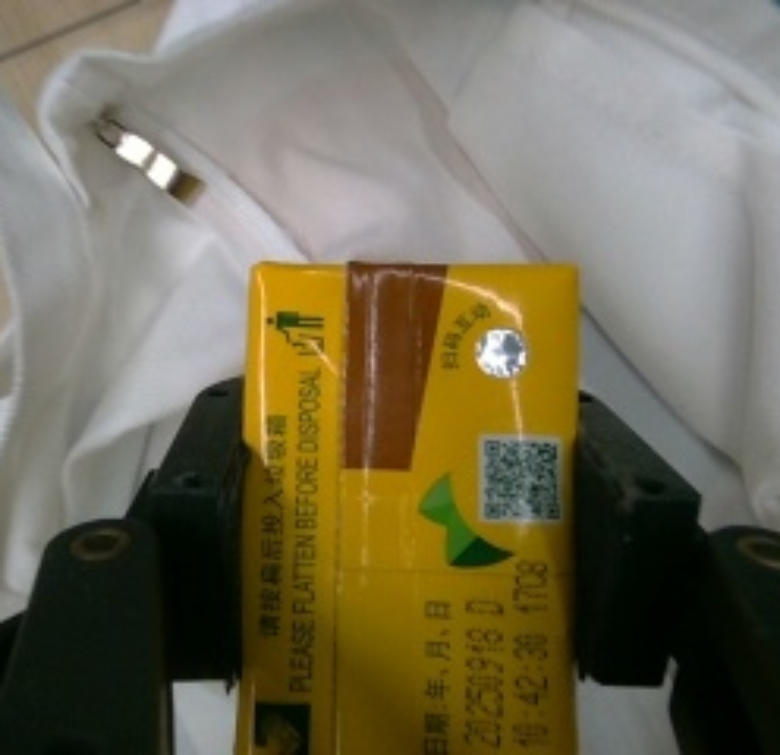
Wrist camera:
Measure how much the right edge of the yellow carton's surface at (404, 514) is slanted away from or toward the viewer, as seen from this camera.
4° away from the viewer.
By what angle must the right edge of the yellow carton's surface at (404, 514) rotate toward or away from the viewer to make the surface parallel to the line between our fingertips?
Turn it 3° away from the viewer.
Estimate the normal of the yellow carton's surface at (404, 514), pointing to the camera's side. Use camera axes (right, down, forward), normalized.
x=0.05, y=-0.07, z=-1.00
